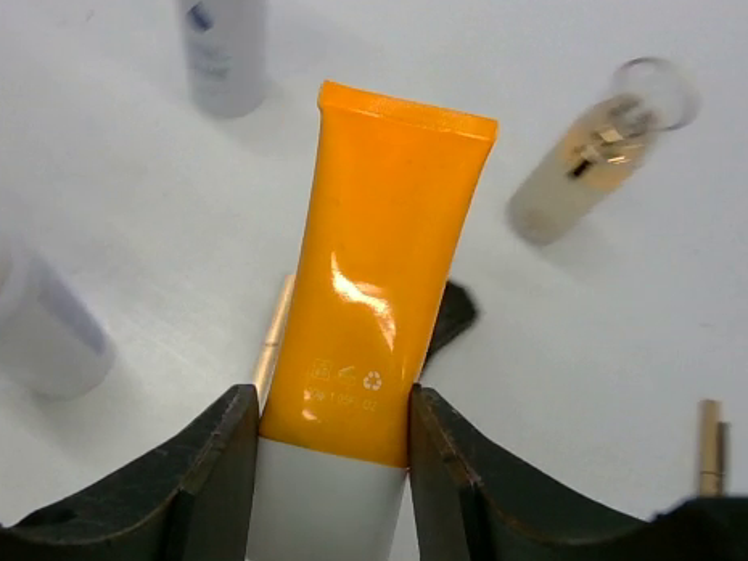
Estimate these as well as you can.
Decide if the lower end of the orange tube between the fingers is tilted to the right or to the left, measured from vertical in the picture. To the left
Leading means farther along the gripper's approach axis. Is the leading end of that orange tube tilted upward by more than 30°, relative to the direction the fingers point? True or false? True
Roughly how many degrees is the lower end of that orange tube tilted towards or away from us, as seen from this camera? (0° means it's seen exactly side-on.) Towards us by 1°
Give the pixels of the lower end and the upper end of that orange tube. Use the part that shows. <323, 460> and <416, 101>
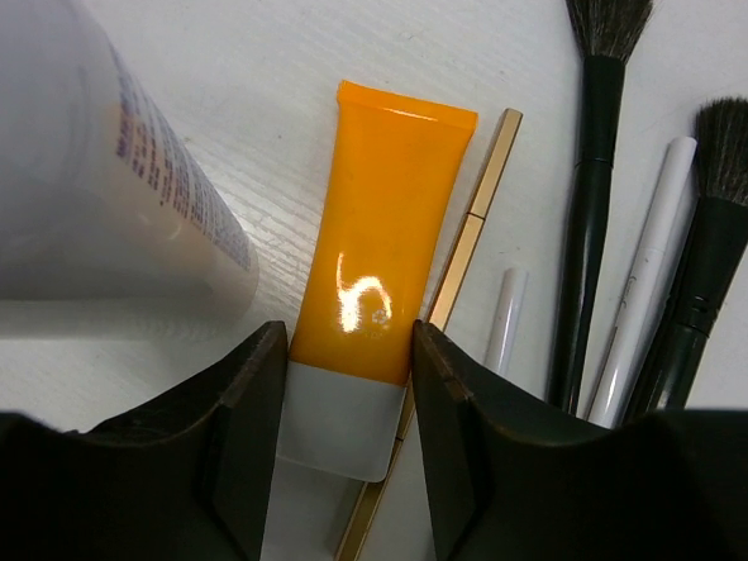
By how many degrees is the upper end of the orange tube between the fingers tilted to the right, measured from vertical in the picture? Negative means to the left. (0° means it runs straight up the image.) 13
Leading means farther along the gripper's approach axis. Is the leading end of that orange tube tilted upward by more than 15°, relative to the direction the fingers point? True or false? True
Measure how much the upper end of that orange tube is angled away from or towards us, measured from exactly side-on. Away from us by 4°
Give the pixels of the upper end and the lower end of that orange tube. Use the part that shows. <408, 94> and <324, 470>
